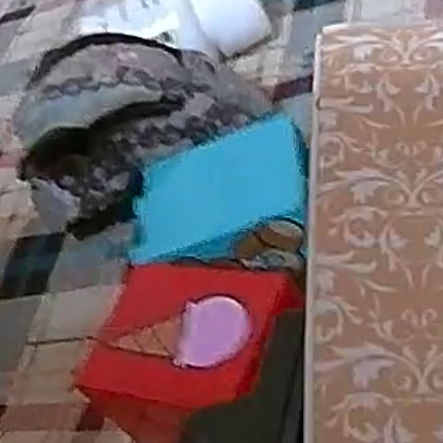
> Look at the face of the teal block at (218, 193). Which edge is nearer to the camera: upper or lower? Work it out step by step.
Normal (right, down, forward): x=-0.44, y=-0.62, z=-0.65
Result: the lower edge
